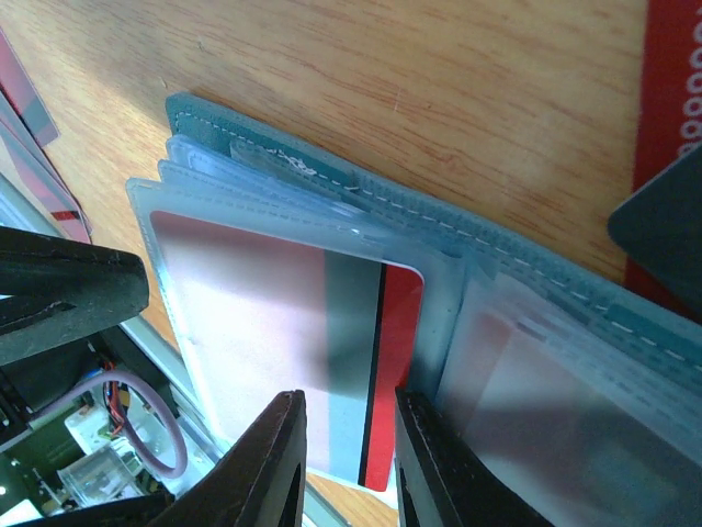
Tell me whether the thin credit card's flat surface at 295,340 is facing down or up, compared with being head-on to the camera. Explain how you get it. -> Normal (right, down, forward): x=-0.32, y=0.60, z=-0.74
Result: Down.
